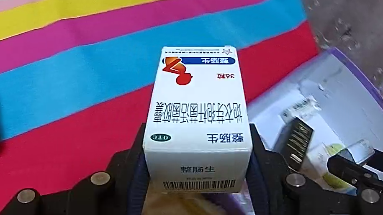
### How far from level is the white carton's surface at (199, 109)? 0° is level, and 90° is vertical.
19°

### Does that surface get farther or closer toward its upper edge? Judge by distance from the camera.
Farther

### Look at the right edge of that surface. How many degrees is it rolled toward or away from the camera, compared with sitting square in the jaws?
0°

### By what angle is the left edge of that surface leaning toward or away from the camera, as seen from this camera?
2° toward the camera

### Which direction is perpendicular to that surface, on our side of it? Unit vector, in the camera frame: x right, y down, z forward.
x=0.00, y=-0.63, z=-0.78

